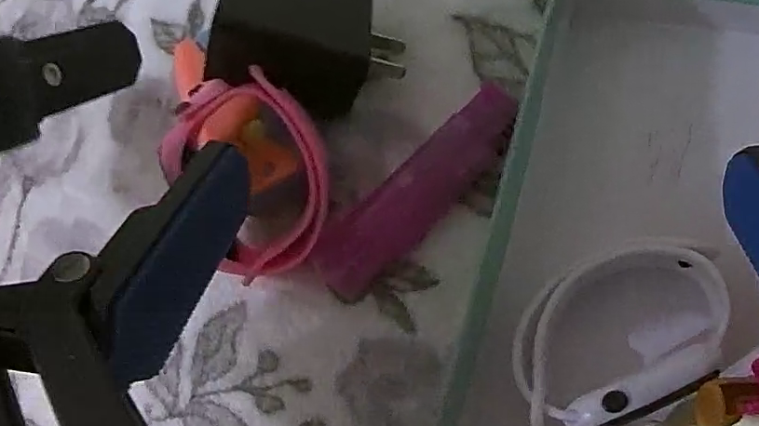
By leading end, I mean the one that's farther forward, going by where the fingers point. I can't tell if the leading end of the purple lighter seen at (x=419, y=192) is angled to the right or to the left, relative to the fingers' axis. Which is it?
right

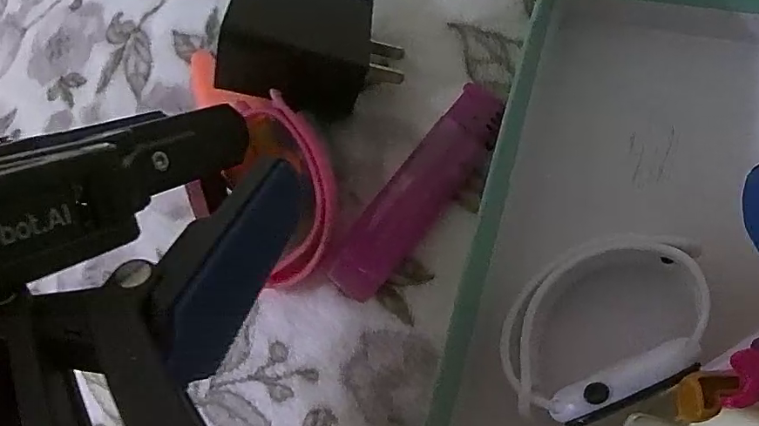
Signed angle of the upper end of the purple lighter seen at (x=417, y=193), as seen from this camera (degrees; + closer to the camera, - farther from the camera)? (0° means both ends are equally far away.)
3

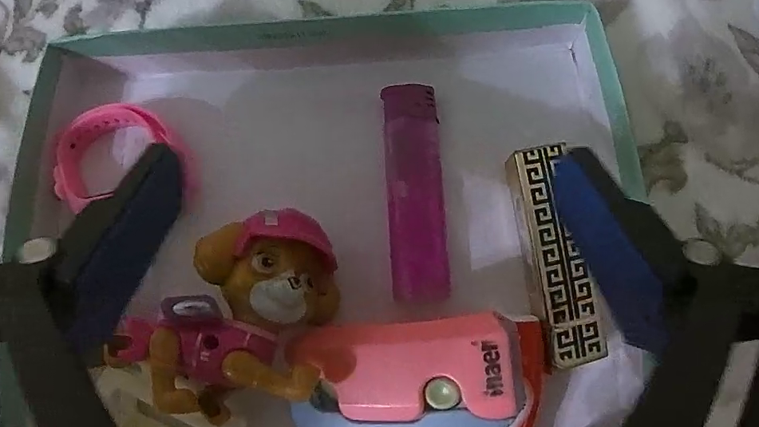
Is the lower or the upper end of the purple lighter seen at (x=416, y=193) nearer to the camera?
lower

